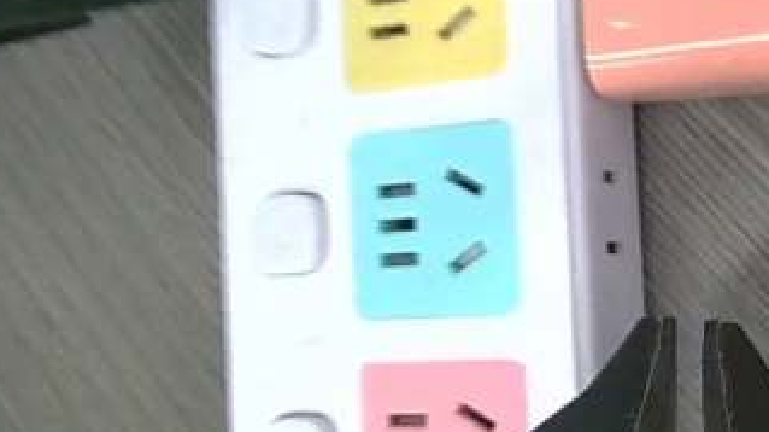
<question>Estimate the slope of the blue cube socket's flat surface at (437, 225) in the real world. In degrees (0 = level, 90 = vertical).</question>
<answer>1°</answer>
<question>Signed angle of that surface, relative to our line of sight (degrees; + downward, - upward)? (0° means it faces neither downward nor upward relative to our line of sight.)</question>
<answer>0</answer>
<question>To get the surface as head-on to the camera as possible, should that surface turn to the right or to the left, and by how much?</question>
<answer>turn it to the right by 33°</answer>
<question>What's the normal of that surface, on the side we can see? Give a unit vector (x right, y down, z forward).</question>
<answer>x=-0.58, y=0.00, z=-0.81</answer>
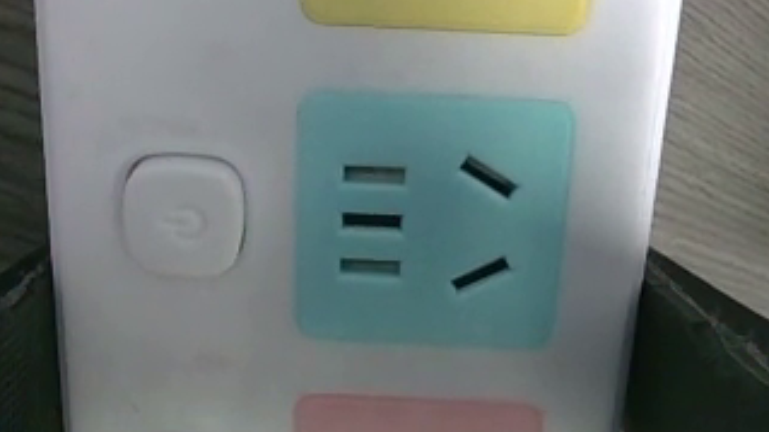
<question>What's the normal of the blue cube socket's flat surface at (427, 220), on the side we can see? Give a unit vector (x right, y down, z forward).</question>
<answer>x=0.01, y=0.36, z=-0.93</answer>
